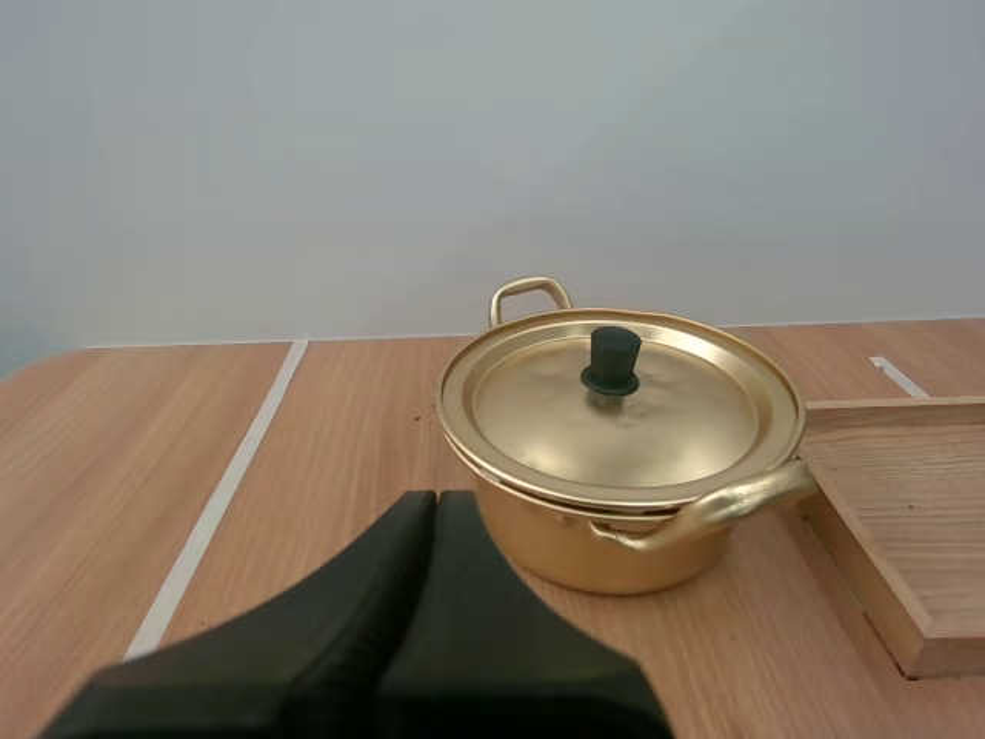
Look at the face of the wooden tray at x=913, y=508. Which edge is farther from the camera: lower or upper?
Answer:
The upper edge.
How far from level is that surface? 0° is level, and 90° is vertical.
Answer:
0°.
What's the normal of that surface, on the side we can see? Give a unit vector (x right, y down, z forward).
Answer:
x=-0.04, y=-0.86, z=-0.51
